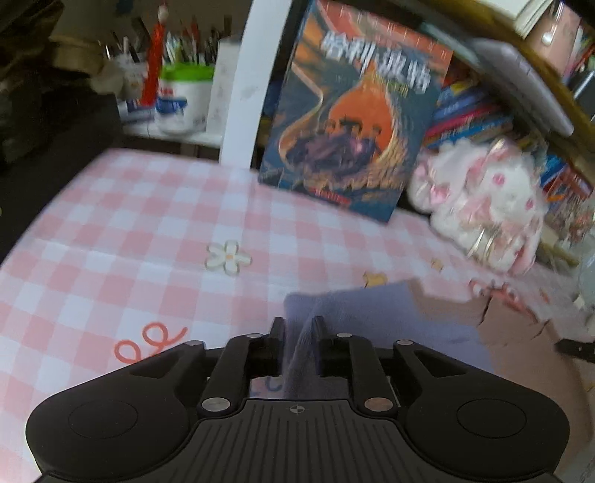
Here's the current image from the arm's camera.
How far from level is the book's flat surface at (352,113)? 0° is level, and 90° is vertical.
77°.
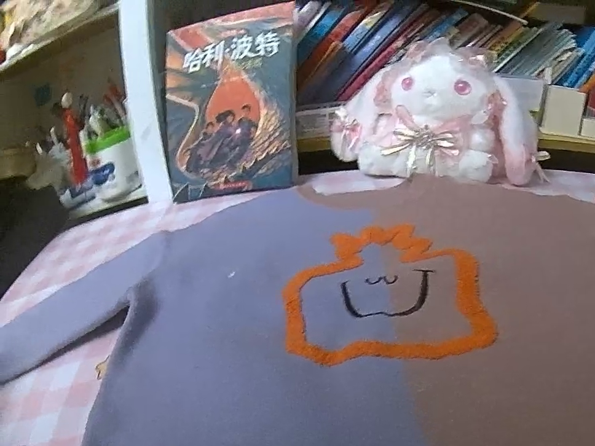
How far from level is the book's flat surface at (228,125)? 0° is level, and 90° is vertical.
77°.
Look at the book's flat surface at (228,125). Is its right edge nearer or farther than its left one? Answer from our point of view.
Nearer.
